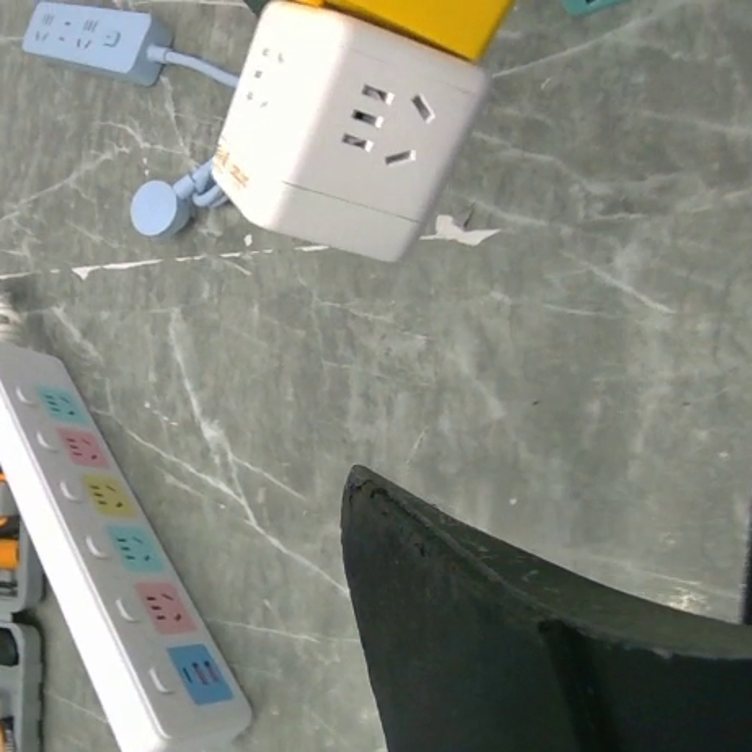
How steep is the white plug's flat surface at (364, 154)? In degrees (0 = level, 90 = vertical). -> 68 deg.
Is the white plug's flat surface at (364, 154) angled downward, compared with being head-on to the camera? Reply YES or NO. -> YES
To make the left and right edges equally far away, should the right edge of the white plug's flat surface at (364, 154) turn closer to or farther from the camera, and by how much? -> Turn it closer to the camera by 26 deg.
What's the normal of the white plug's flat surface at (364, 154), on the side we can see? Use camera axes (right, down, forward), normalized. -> (0.43, 0.50, -0.75)
